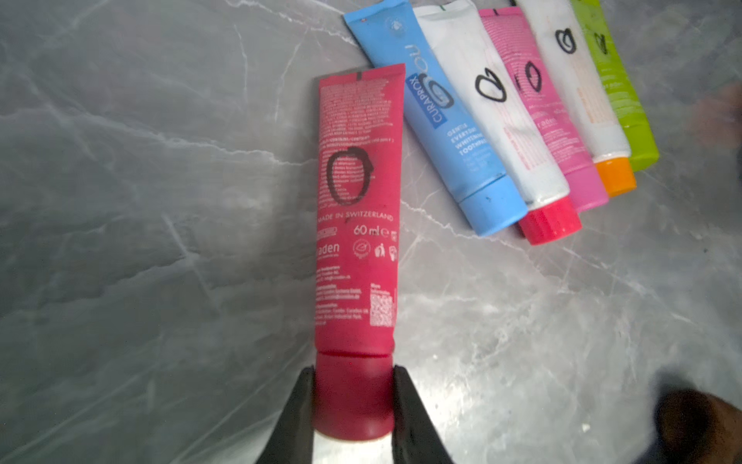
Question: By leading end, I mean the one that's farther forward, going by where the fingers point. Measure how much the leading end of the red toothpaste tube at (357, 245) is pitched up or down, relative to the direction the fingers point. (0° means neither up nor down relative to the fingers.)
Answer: Up by 49°.

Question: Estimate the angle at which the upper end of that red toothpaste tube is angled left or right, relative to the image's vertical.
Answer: Right by 1°.

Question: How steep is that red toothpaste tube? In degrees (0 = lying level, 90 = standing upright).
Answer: 3°.

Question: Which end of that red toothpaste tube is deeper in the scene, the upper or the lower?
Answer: Upper.

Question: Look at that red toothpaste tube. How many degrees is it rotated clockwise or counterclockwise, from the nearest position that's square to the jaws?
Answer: Clockwise by 2°.

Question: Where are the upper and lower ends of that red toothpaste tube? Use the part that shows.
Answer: (361, 62) and (353, 440)

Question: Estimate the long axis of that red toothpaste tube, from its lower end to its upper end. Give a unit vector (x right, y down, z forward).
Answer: [0.01, -0.97, 0.24]

